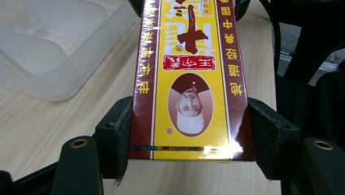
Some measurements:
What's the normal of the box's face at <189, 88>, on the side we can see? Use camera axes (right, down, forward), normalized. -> (-0.01, -0.33, -0.94)
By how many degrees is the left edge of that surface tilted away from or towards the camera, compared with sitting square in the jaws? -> 0 degrees
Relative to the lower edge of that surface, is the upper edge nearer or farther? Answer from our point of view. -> Farther
